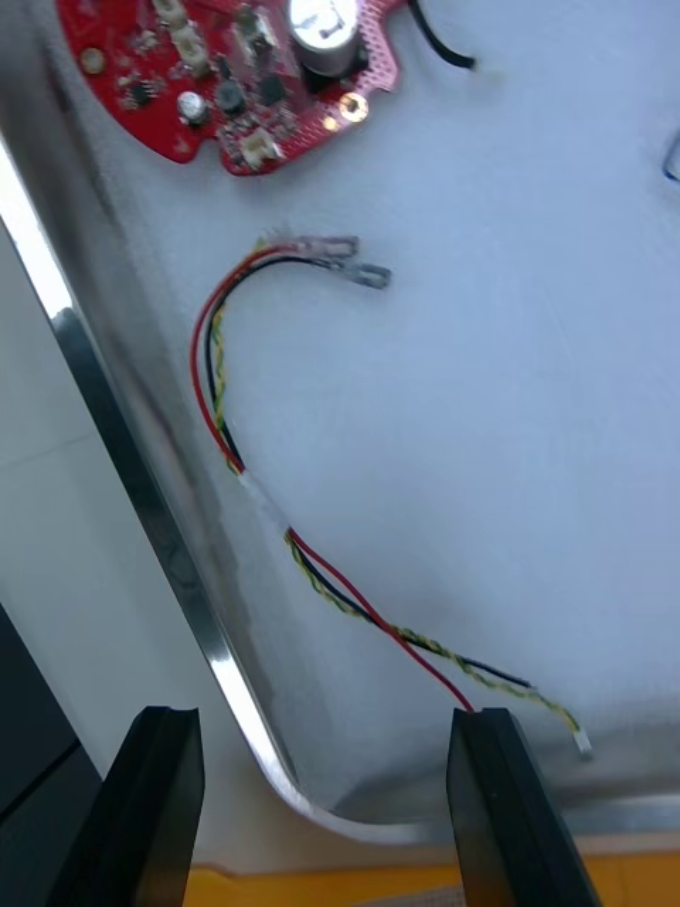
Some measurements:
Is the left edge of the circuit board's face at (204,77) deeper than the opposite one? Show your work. Normal (right, down, forward): [-0.07, 0.30, -0.95]
Result: yes
